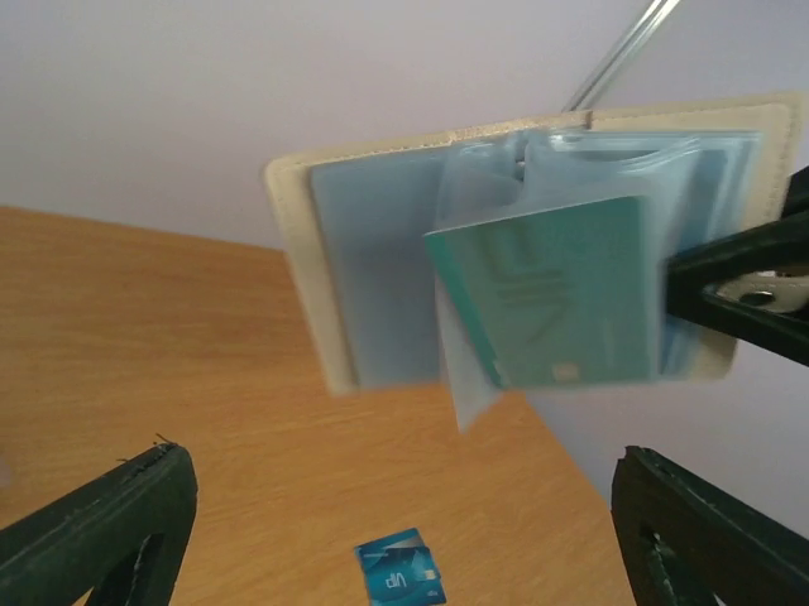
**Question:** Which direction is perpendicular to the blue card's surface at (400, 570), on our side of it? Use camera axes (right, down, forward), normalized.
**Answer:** x=0.54, y=-0.72, z=-0.44

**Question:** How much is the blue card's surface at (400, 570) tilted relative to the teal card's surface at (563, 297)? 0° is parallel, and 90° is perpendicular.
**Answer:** 82°

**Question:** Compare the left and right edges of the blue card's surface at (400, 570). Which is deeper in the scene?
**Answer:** Right

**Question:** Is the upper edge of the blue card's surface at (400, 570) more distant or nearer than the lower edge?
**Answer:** More distant

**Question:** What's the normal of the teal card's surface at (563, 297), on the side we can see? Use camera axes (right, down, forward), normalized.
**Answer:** x=-0.07, y=0.62, z=-0.78

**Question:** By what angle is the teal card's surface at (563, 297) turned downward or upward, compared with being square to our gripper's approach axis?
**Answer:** Down by 12°

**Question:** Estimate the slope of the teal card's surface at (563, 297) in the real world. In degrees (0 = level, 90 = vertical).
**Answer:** 83°

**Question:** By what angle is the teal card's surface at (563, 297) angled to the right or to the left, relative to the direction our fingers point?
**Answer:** Left by 4°

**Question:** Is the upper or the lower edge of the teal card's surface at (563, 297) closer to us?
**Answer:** Upper

